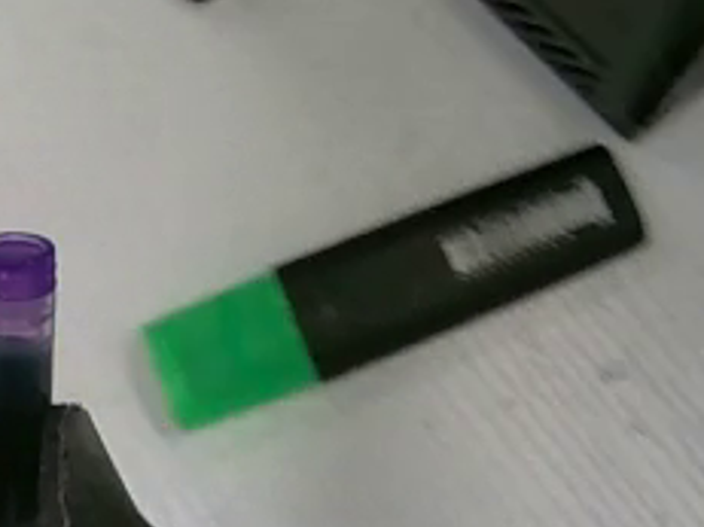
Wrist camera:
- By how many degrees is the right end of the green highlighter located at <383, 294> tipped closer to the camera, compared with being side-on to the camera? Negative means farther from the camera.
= -3
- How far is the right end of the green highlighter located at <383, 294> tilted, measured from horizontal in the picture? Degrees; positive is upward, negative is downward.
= 23
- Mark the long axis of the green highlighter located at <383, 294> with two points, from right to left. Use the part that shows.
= <628, 191> and <159, 388>
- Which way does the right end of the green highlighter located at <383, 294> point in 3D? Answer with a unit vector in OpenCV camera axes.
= x=0.92, y=-0.40, z=0.04
